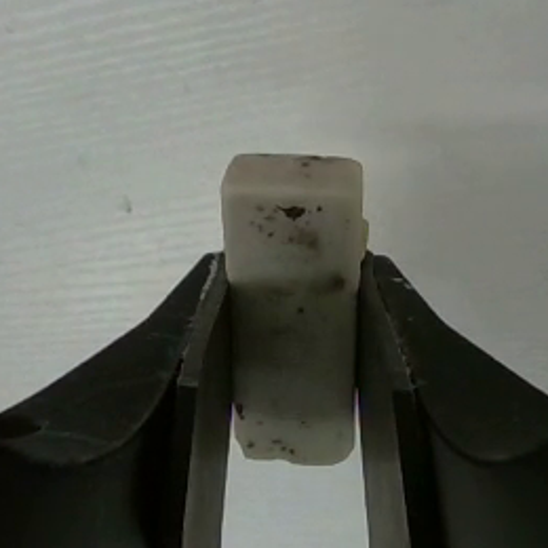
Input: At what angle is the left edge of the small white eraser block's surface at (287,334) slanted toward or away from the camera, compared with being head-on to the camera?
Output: 9° away from the camera
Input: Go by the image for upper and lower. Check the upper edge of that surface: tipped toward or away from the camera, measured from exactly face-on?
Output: Toward the camera
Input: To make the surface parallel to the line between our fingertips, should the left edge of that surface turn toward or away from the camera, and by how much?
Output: Turn it 6° toward the camera
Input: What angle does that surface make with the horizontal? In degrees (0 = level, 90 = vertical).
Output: 6°
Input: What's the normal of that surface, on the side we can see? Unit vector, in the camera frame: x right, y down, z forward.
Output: [-0.14, 0.53, -0.84]
